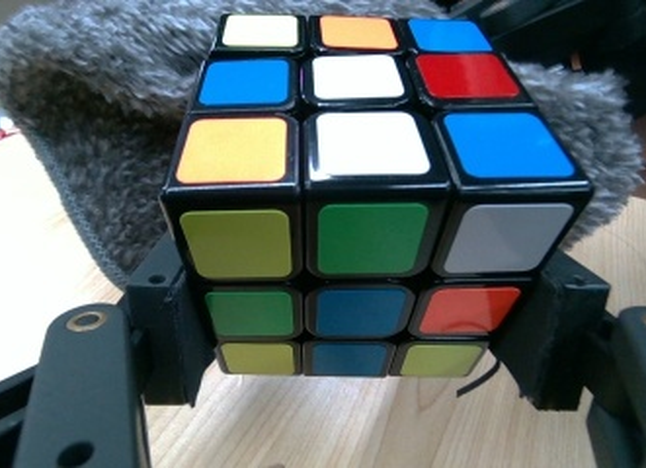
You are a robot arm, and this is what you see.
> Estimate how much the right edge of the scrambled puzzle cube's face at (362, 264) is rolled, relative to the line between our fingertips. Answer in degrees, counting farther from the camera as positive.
0
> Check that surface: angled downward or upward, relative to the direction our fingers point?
Down.
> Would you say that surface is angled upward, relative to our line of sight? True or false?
False.
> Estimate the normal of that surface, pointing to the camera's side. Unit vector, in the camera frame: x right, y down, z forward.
[0.03, 0.70, -0.71]
